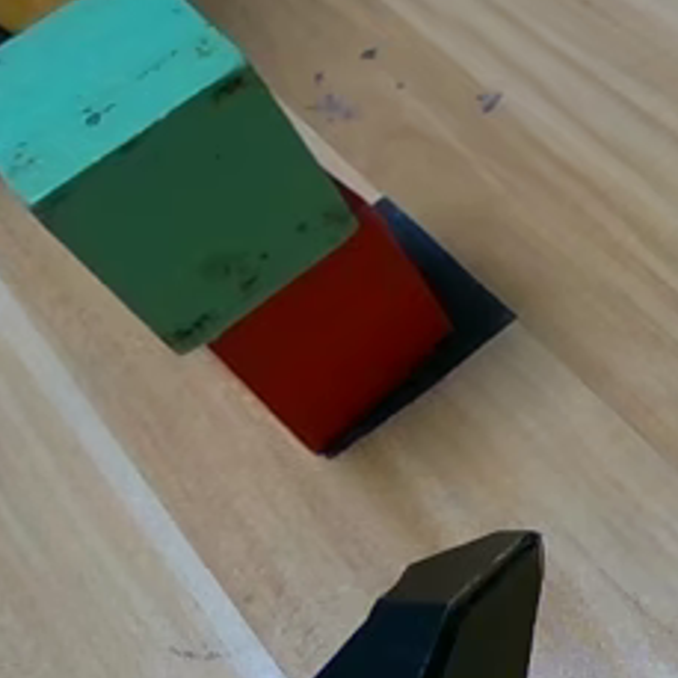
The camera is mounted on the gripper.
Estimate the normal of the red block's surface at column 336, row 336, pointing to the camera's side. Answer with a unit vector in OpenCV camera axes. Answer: (0.52, 0.44, -0.74)
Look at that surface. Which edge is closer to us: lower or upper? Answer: Upper.
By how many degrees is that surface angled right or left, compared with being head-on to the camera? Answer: Right by 35°.
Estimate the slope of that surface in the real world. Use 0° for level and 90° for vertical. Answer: 89°.
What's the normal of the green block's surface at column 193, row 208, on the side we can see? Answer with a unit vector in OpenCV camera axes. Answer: (0.45, 0.49, -0.74)
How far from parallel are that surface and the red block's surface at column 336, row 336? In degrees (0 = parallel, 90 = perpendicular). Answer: 5°.
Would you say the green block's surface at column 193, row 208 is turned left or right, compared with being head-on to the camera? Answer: Right.
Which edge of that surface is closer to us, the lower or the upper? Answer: Upper.
